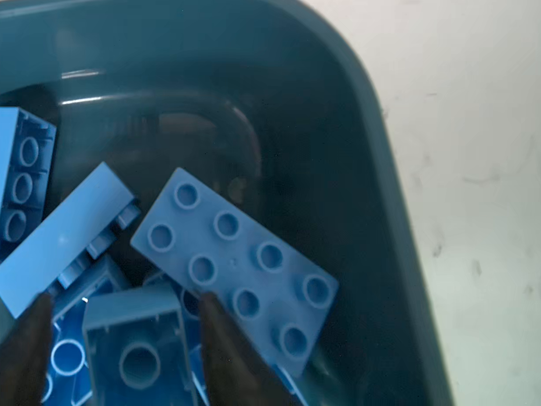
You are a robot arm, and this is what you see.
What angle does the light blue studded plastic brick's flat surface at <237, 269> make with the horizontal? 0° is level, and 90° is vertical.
5°.
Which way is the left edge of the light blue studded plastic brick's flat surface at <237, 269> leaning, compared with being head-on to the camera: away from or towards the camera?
Towards.
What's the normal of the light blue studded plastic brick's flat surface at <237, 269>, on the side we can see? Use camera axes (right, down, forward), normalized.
[0.26, -0.07, -0.96]
